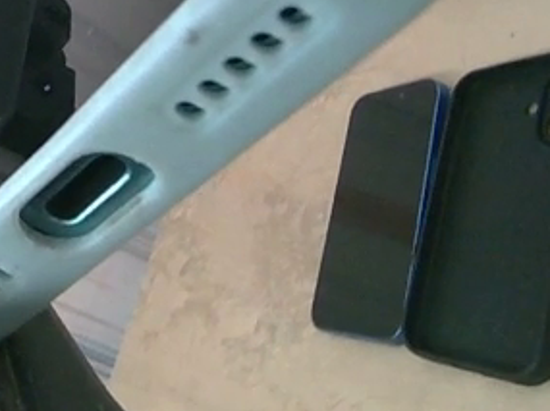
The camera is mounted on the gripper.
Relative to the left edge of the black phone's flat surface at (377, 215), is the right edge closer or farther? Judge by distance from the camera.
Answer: Closer.
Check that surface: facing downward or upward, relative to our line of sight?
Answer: Upward.
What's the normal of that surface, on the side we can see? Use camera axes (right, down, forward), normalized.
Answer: x=-0.80, y=-0.32, z=-0.50
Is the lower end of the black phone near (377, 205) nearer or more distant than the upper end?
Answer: Nearer.
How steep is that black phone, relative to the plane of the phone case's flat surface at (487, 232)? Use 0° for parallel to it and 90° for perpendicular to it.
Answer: 1°.
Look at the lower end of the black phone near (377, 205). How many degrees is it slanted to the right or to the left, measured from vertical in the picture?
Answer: 11° to the left.
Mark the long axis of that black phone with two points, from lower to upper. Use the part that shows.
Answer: (350, 339) and (403, 75)
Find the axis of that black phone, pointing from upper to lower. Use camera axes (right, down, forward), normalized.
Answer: x=-0.25, y=0.95, z=-0.21
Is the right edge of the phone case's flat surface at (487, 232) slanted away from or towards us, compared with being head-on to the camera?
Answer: Towards us.
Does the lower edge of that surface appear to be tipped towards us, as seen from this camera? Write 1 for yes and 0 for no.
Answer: 1
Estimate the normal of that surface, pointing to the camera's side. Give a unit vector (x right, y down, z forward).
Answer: x=-0.79, y=-0.34, z=-0.51
